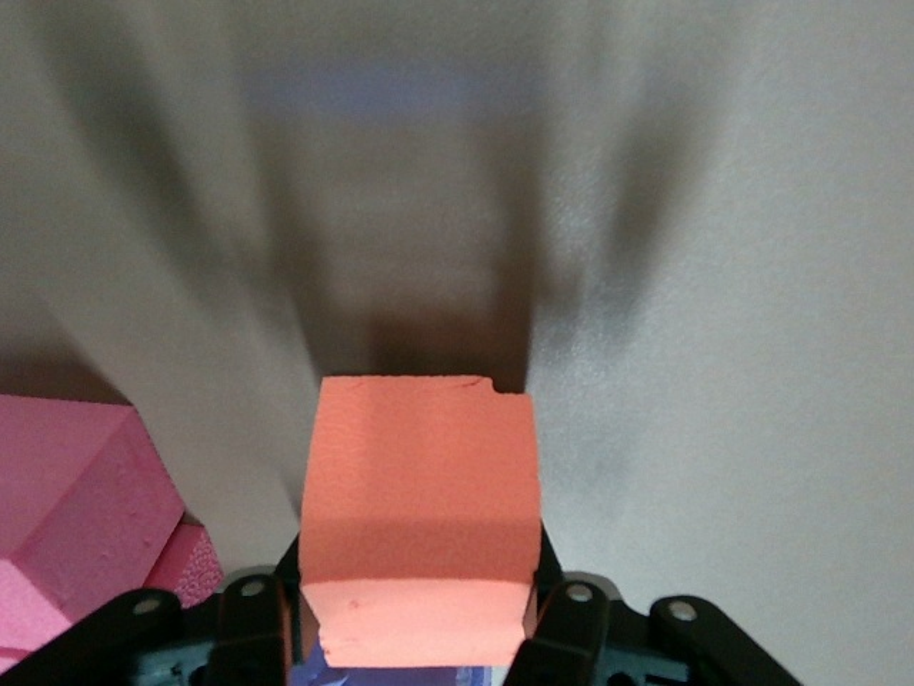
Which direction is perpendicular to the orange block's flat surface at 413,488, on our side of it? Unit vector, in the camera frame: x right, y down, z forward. x=0.02, y=-0.63, z=-0.77
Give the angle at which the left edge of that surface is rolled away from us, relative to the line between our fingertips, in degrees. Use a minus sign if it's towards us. -3
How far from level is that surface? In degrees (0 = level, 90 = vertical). 78°
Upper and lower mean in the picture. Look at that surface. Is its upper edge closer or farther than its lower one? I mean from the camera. Farther
